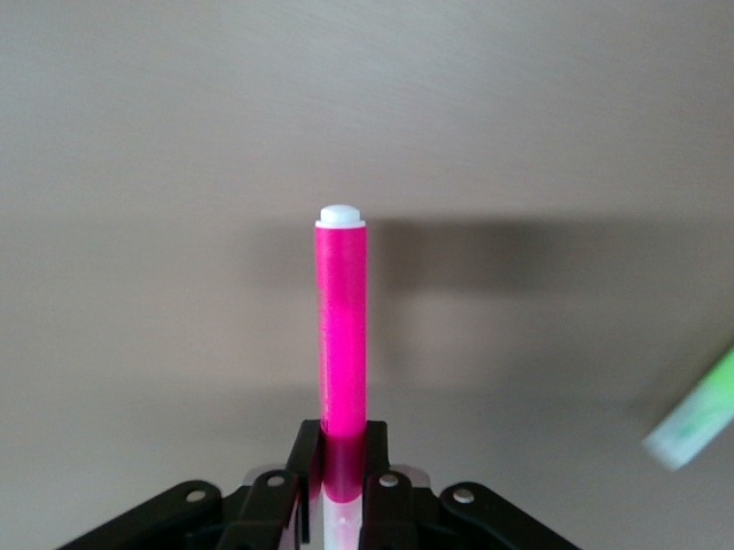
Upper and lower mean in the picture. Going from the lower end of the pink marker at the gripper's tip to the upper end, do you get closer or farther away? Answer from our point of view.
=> closer
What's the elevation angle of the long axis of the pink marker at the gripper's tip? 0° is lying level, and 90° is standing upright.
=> 3°
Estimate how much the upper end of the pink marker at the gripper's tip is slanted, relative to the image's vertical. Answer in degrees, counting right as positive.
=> -1
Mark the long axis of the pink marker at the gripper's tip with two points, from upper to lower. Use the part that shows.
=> (339, 205) and (345, 502)
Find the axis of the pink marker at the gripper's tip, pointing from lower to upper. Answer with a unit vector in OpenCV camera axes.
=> [-0.01, -0.97, -0.23]
